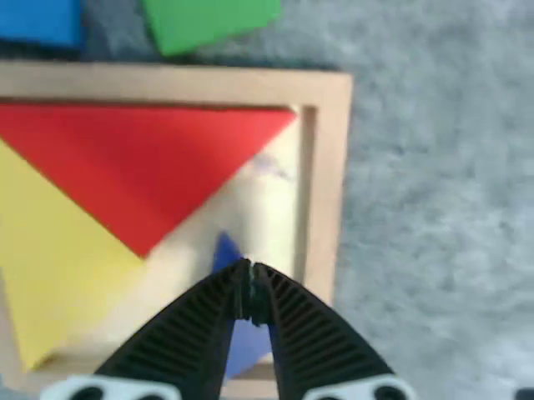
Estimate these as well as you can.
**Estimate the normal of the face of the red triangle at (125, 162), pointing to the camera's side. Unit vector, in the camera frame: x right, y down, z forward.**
[-0.05, 0.32, -0.95]

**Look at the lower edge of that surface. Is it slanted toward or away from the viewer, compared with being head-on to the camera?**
Away.

